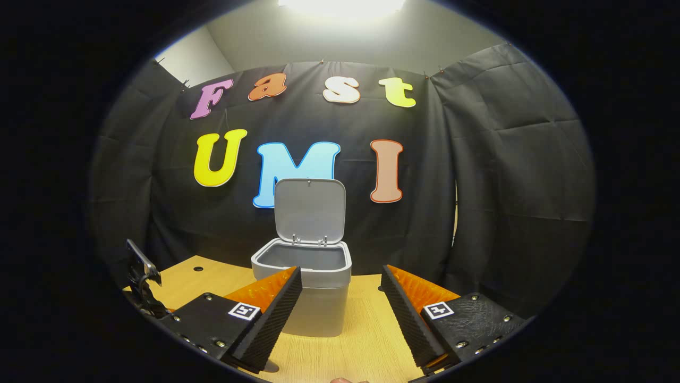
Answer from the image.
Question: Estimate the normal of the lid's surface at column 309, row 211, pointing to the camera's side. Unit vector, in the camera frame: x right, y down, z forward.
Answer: (0.03, 0.13, -0.99)

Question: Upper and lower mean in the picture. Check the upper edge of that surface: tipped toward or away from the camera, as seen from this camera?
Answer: toward the camera

